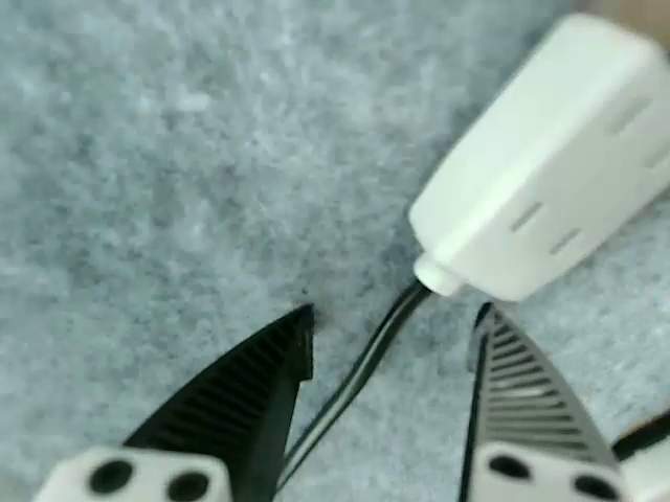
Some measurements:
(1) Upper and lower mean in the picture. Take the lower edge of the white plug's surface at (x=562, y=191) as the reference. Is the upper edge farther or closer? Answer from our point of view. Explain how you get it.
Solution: Normal (right, down, forward): (0.13, 0.61, -0.78)
Result: closer
